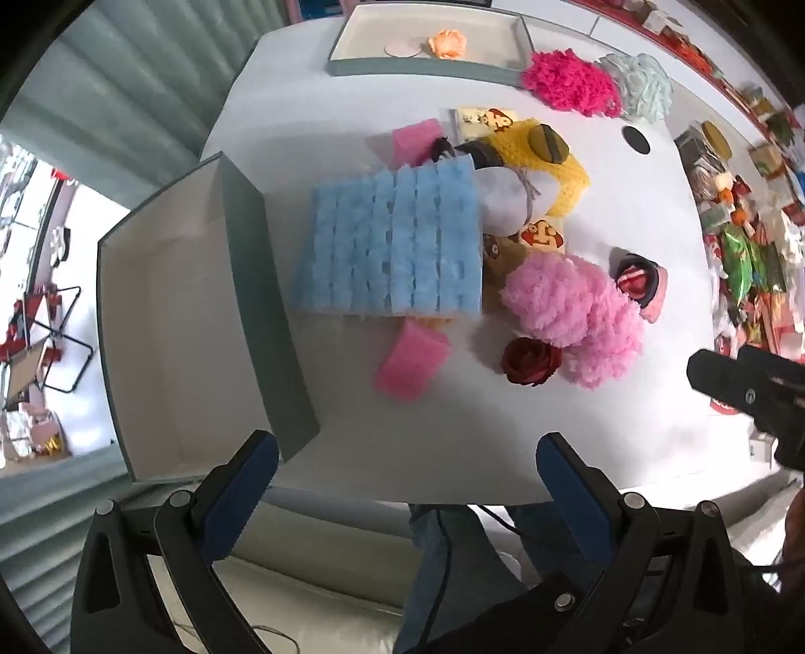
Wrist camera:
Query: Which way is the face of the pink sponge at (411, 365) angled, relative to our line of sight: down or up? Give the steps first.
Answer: Normal (right, down, forward): (-0.03, 0.42, -0.91)
Result: down
